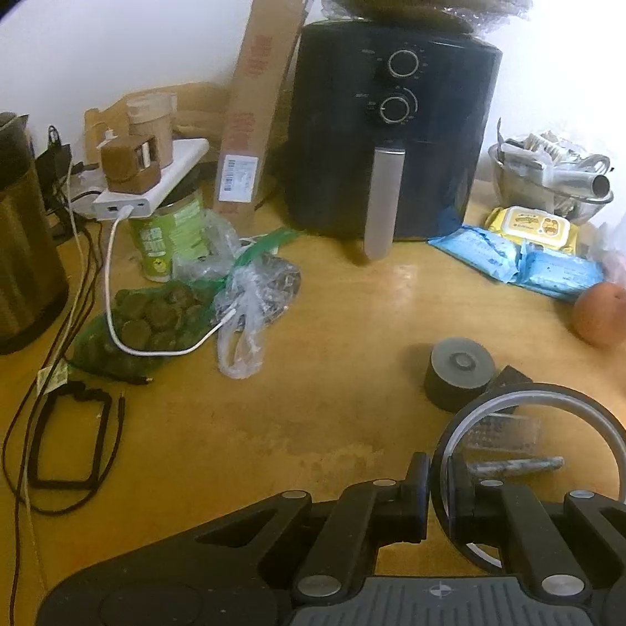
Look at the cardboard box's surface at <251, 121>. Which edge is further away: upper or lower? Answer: the lower edge
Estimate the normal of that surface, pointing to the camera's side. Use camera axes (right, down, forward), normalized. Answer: (0.07, 0.63, -0.77)
